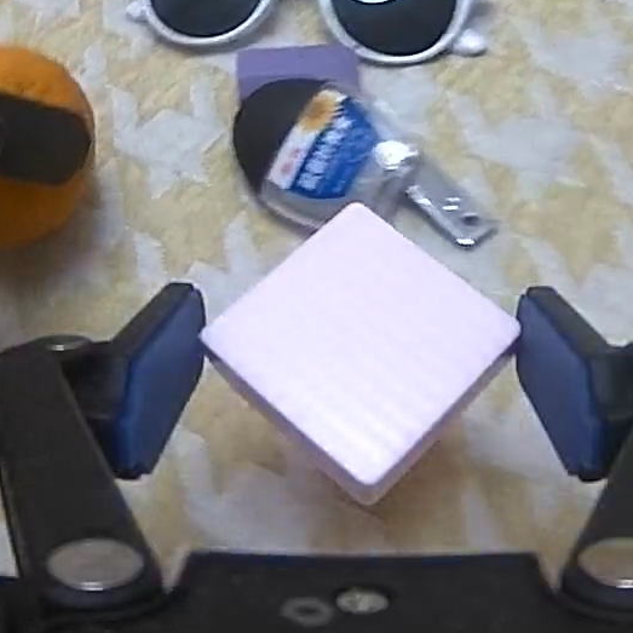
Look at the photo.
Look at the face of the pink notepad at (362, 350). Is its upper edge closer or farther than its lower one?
farther
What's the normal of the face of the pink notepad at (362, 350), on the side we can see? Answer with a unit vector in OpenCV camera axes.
x=-0.03, y=-0.45, z=-0.89
